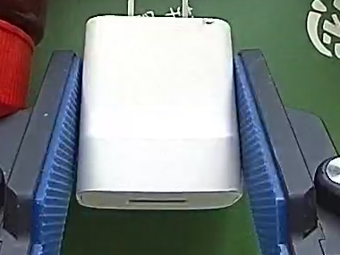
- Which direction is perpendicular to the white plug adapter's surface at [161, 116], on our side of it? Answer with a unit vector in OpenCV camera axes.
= [0.08, -0.27, -0.96]
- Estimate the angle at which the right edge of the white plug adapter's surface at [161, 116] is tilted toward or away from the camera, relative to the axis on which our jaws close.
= 2° away.
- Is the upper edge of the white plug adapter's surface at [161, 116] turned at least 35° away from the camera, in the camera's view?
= Nope.
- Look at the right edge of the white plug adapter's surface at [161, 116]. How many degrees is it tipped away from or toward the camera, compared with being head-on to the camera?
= 4° away.
